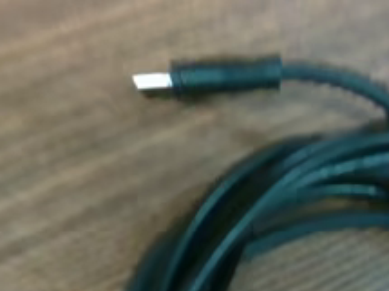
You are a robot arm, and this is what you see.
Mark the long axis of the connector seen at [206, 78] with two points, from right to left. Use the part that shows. [281, 69] and [133, 86]
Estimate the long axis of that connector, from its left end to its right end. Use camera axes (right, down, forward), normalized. [0.96, -0.11, 0.25]
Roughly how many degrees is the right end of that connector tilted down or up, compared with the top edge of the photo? up by 6°
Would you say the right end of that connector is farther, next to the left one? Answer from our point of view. yep
